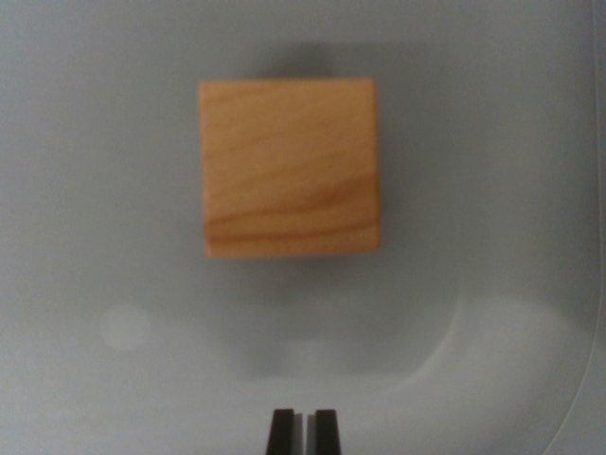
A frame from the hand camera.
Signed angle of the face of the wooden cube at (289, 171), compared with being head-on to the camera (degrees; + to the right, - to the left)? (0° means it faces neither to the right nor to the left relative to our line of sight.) 4
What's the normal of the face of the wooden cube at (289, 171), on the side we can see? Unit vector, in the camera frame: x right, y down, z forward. x=0.09, y=0.07, z=-0.99
